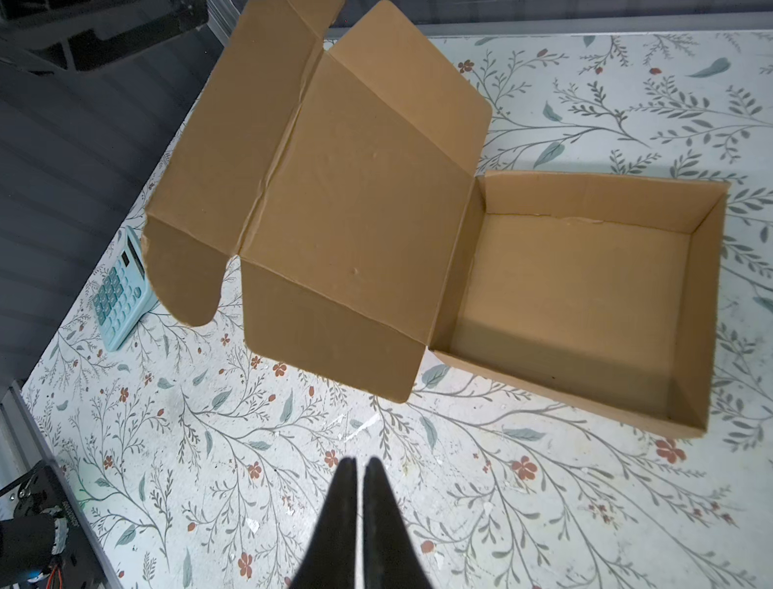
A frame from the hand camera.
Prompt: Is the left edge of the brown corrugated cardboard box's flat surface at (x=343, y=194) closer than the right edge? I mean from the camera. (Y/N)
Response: Y

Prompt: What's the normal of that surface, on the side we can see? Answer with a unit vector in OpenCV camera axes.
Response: [0.58, 0.06, -0.82]

